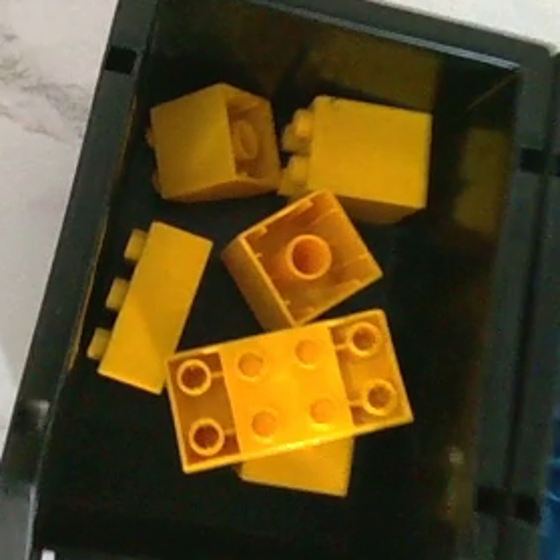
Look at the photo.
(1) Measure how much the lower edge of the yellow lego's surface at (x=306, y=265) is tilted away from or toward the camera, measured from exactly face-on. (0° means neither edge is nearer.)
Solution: Toward the camera by 8°
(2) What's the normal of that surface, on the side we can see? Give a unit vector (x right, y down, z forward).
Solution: x=0.05, y=-0.12, z=-0.99
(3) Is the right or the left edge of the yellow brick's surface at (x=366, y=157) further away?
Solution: The right edge
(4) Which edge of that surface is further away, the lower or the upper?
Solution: The upper edge
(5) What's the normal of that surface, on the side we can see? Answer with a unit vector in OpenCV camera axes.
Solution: x=0.19, y=-0.11, z=-0.98
